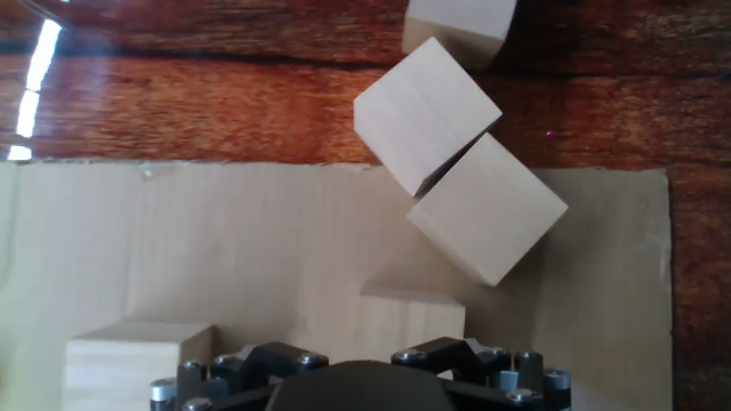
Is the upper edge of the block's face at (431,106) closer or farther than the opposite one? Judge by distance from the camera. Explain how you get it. Normal (right, down, forward): (-0.06, -0.10, -0.99)
Result: Farther.
